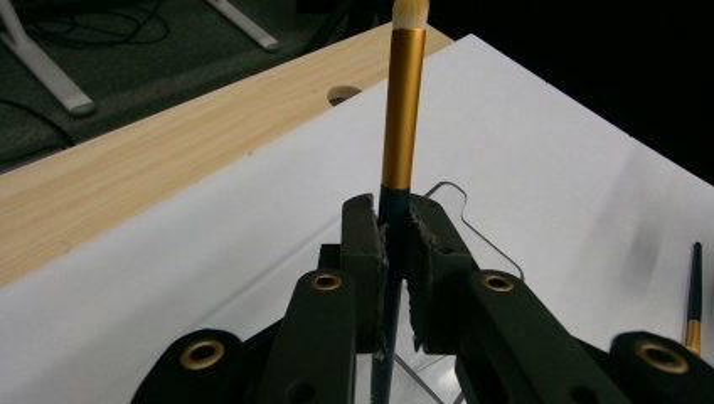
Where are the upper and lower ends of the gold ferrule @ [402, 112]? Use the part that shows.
[409, 28] and [396, 188]
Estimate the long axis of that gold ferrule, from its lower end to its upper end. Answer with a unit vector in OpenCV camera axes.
x=0.06, y=-0.98, z=-0.19
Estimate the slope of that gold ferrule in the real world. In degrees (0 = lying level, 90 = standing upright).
47 degrees
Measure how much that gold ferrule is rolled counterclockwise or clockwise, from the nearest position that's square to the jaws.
clockwise by 3 degrees
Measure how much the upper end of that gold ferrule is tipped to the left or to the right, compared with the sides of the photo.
to the right by 5 degrees
